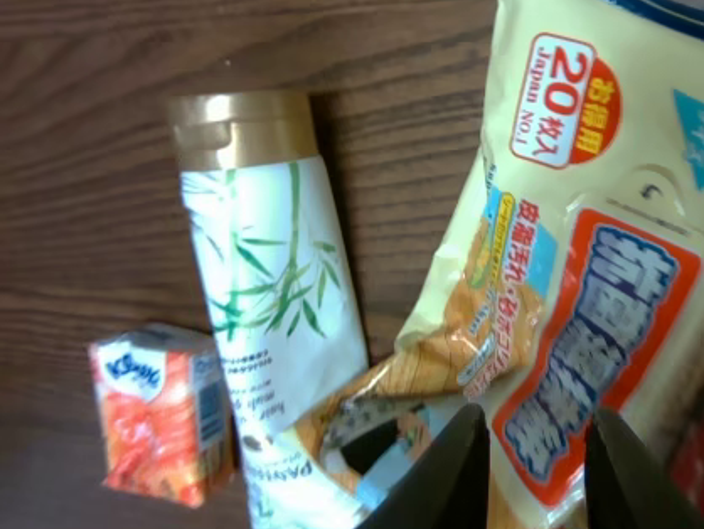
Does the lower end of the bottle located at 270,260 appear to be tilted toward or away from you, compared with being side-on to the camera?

Away from me

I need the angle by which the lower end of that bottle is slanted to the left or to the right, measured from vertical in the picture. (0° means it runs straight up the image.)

To the right by 13 degrees

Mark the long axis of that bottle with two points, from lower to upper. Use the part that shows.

309,422 and 230,92

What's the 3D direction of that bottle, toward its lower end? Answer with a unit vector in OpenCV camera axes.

x=0.19, y=0.94, z=0.28

